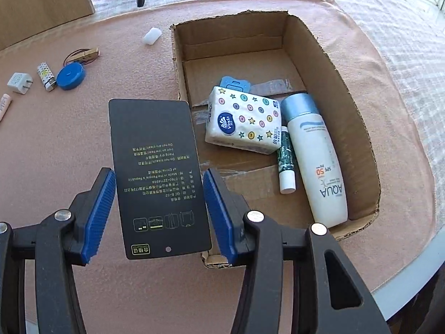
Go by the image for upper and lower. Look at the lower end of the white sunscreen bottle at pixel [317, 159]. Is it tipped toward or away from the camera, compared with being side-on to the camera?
toward
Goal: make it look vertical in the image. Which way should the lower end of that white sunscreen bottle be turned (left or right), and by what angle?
turn it 15° left
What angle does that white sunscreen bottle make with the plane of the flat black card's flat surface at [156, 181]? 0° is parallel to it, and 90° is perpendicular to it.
13°
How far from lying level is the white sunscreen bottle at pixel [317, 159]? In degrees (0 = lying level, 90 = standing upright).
2°
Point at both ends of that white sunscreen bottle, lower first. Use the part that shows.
[330, 227] and [295, 93]
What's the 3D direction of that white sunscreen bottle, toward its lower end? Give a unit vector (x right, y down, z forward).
[0.12, 0.93, -0.33]
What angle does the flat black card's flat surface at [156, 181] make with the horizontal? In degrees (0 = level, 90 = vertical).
16°
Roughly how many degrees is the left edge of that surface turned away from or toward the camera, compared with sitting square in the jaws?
1° away
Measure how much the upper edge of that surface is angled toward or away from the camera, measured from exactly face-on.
4° away
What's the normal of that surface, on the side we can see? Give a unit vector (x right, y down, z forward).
[0.26, -0.13, -0.96]
